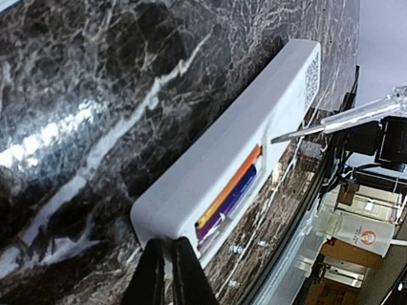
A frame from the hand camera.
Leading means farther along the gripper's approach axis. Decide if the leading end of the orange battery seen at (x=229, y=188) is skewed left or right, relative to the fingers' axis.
Right
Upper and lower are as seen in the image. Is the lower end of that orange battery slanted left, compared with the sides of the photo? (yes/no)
Yes
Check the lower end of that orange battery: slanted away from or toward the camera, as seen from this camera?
Toward
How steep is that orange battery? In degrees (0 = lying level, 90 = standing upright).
2 degrees
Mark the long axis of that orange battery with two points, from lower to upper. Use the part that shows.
(x=196, y=228) and (x=260, y=146)
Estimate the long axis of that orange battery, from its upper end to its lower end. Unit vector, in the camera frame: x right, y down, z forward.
x=-0.55, y=0.60, z=-0.57
